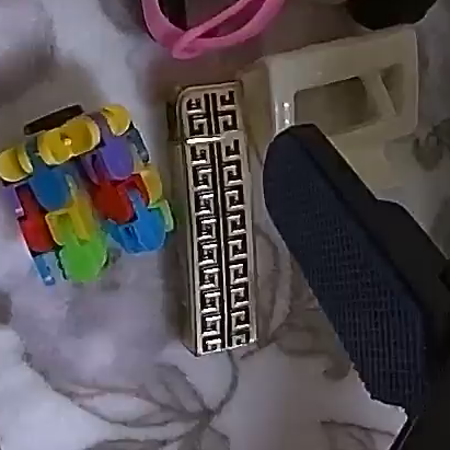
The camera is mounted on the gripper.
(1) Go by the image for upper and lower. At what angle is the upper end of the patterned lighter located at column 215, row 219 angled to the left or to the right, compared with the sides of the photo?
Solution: To the left by 3 deg.
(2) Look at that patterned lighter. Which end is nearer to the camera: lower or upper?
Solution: The upper end.
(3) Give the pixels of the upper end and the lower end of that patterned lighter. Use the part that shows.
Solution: column 205, row 85 and column 218, row 353
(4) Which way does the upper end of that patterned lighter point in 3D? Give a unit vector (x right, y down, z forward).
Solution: [-0.08, -0.98, -0.16]
